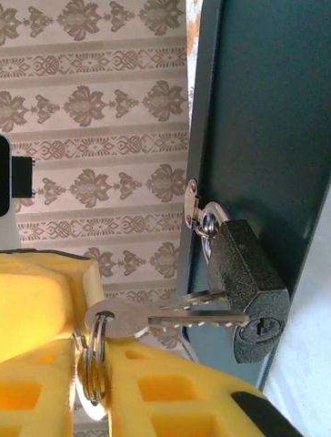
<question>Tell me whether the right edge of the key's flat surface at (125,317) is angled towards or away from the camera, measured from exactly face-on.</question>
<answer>Away</answer>
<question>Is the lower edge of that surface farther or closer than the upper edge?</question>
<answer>Closer</answer>
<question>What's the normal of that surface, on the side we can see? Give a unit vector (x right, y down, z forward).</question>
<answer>(0.38, -0.85, -0.37)</answer>
